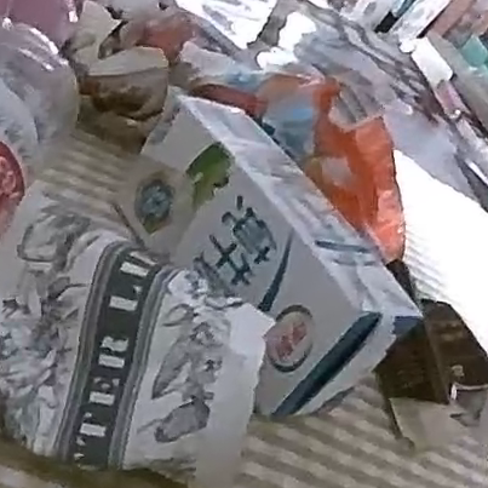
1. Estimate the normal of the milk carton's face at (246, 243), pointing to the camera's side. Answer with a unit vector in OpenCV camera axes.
(-0.67, -0.02, -0.74)
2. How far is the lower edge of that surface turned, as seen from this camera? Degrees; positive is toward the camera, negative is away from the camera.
2
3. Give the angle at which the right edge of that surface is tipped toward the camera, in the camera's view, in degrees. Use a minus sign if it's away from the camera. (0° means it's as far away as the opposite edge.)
42
